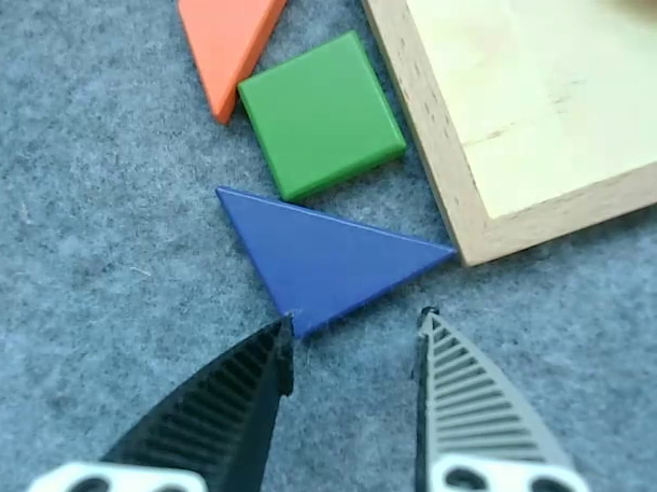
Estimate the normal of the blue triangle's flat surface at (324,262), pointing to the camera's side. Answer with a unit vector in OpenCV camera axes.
[-0.07, -0.10, -0.99]
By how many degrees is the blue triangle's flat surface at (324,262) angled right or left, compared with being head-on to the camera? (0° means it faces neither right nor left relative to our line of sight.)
Left by 4°
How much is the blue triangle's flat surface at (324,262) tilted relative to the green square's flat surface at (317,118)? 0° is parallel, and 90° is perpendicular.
1°
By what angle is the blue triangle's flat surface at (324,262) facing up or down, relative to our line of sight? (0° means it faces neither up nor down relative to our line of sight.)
Up by 4°
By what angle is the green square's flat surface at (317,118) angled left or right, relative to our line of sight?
Left by 5°
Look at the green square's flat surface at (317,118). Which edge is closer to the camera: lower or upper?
The lower edge
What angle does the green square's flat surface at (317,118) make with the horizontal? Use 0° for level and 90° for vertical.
2°
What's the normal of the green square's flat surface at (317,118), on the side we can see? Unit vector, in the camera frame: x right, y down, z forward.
[-0.06, -0.12, -0.99]
